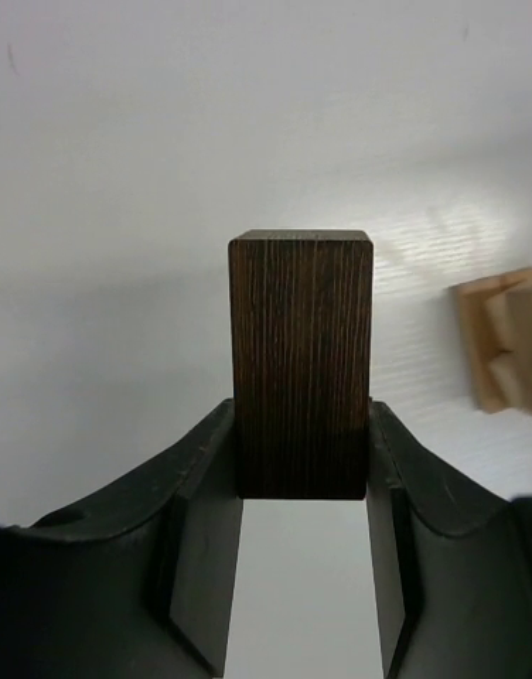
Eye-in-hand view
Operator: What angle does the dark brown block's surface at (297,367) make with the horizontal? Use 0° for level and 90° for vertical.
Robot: 14°.
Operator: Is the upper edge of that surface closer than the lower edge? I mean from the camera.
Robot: Yep.
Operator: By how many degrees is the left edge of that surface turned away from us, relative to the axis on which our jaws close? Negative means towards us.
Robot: -1
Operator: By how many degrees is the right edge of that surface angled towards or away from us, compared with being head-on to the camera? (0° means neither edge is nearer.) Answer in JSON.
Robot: {"direction": "towards", "degrees": 2}
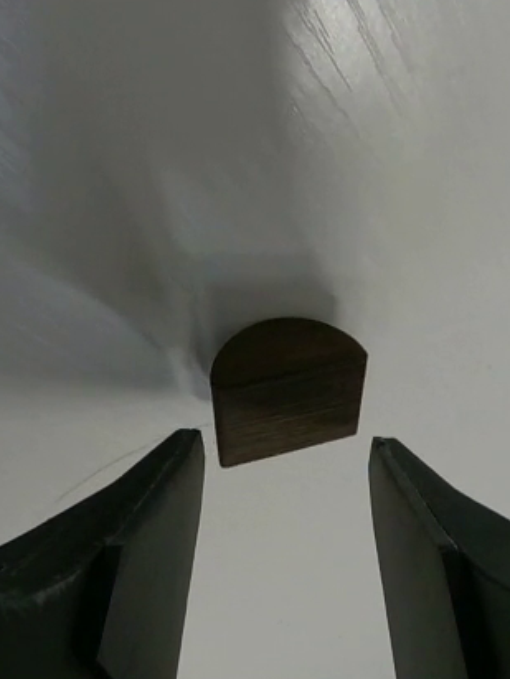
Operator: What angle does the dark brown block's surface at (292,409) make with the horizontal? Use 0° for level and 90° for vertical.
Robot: 8°.
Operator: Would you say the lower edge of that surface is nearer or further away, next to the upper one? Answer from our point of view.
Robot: Further away.
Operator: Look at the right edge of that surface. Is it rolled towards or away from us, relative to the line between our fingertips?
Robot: Away.
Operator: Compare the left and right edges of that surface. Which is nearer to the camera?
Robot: Left.
